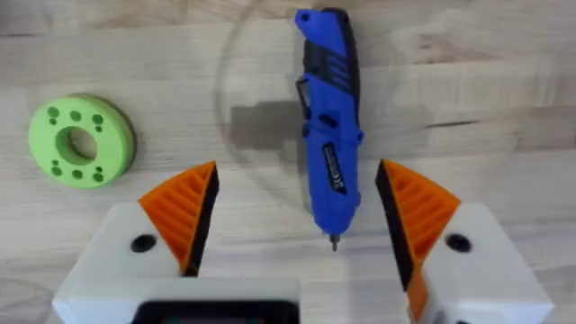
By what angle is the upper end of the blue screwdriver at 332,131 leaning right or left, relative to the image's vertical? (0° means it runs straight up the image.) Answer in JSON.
{"direction": "left", "degrees": 2}
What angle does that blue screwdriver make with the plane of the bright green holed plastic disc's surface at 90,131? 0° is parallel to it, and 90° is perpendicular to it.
4°.
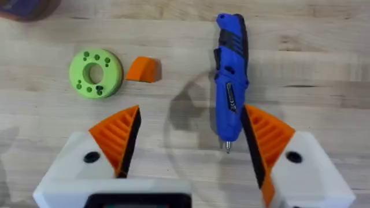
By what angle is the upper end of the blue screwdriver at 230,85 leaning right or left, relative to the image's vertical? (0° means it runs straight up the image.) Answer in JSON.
{"direction": "right", "degrees": 2}
